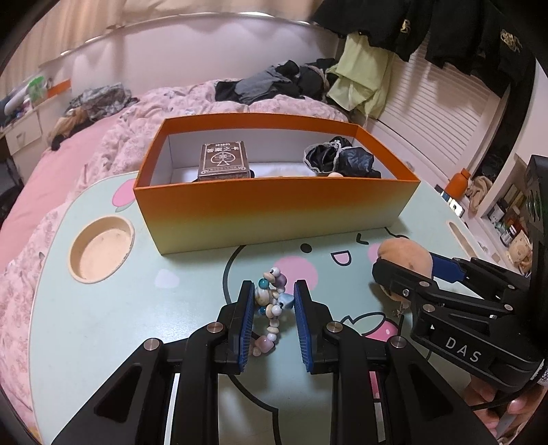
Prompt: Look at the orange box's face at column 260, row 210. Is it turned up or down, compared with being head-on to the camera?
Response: Down

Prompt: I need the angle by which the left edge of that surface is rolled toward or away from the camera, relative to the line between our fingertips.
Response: 14 deg toward the camera

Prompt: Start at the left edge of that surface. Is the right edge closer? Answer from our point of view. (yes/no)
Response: No

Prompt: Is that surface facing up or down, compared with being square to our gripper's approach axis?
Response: Down

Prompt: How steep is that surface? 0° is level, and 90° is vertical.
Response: 87 deg

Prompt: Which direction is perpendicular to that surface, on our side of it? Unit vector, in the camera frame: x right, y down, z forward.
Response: (0.24, 0.74, -0.62)

